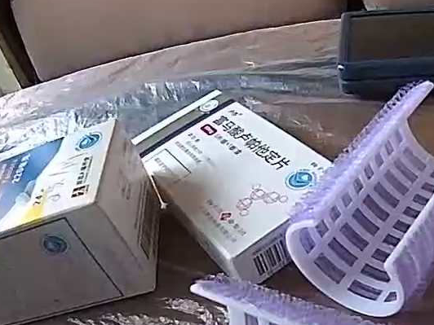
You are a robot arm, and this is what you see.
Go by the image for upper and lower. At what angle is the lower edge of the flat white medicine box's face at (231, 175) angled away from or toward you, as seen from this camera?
51 degrees toward me

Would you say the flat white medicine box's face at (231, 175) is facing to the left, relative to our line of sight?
yes

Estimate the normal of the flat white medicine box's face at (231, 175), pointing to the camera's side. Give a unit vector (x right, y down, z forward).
(-0.29, -0.76, -0.59)

